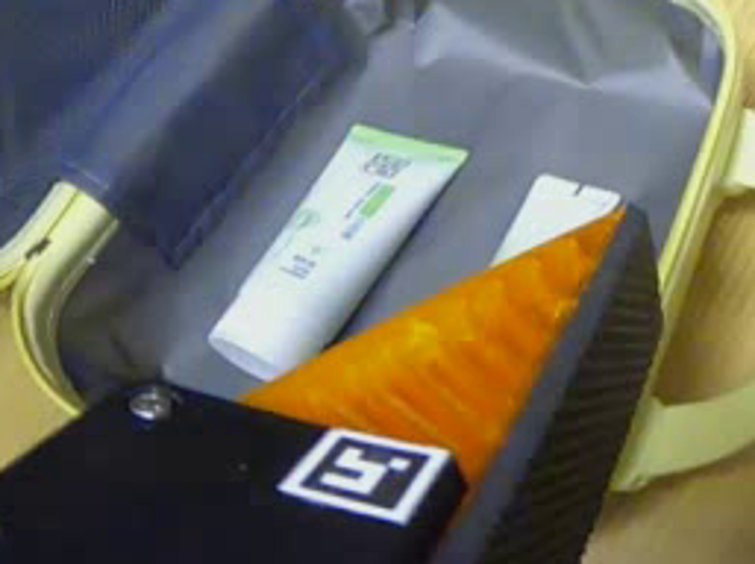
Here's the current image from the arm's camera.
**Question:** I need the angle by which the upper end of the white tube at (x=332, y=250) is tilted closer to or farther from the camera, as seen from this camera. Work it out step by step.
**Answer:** Ends: upper (x=423, y=125); lower (x=248, y=373)
Axis, lower to upper (right, down, forward): [0.48, -0.79, 0.37]
Result: 23 degrees farther from the camera

